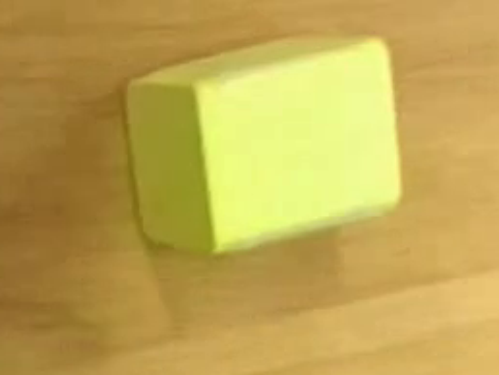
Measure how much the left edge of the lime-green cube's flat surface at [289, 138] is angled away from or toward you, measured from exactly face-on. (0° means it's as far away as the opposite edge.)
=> 29° toward me
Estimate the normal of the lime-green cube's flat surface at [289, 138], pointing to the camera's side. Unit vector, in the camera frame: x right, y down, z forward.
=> x=0.47, y=-0.04, z=-0.88
